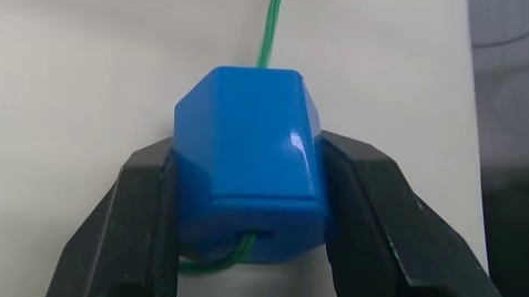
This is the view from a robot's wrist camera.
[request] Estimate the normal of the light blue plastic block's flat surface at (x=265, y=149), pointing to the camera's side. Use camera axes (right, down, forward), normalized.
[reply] x=0.15, y=-0.55, z=-0.82
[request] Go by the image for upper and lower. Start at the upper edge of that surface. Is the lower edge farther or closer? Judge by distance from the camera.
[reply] closer
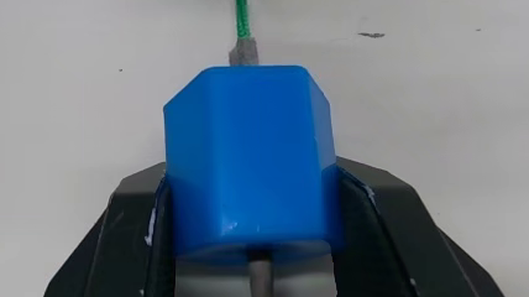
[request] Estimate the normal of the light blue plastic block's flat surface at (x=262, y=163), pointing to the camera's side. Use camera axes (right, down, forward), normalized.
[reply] x=0.19, y=-0.37, z=-0.91
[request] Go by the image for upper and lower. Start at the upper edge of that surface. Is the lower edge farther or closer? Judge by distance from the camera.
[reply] closer
